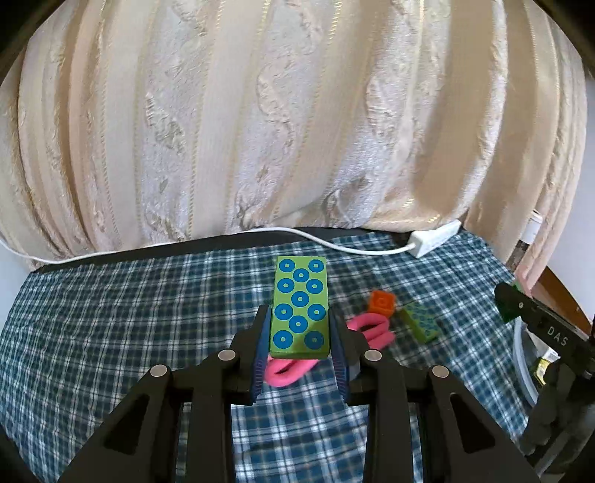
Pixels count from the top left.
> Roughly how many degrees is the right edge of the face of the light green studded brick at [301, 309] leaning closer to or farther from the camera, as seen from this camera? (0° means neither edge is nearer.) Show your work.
Normal (right, down, forward): x=0.01, y=-0.66, z=-0.75
Result: farther from the camera by 2°
